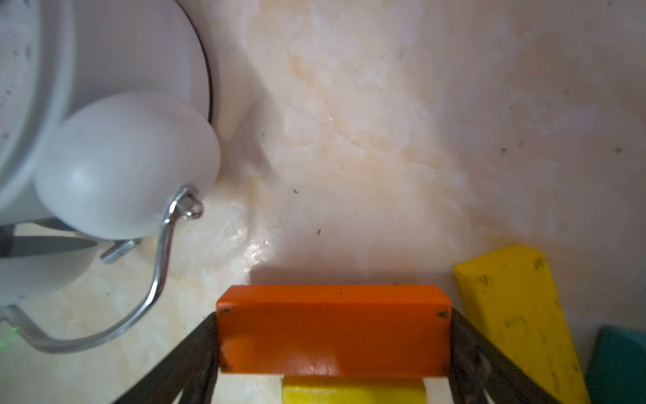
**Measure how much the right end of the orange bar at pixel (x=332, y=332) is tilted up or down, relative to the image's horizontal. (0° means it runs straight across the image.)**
Up by 1 degree.

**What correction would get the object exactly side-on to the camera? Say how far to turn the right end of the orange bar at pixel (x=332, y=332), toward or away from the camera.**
Turn it away from the camera by 2 degrees.

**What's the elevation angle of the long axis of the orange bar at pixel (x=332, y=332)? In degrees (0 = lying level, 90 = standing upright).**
2 degrees.

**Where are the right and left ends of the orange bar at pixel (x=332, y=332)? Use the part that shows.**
(x=456, y=331) and (x=211, y=333)

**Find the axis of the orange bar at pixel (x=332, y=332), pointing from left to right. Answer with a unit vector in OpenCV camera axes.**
(1.00, -0.04, -0.05)

